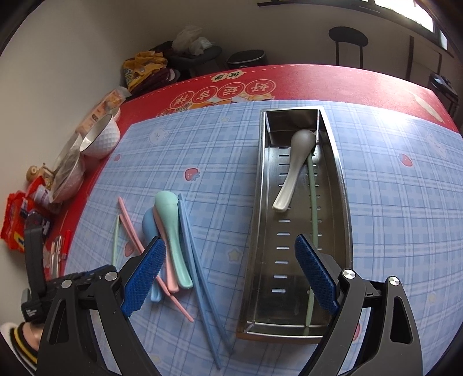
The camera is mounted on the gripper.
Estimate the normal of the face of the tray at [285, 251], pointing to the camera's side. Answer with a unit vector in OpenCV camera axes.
[-0.30, -0.50, -0.81]

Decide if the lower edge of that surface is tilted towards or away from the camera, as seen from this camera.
Towards

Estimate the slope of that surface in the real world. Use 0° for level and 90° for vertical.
1 degree

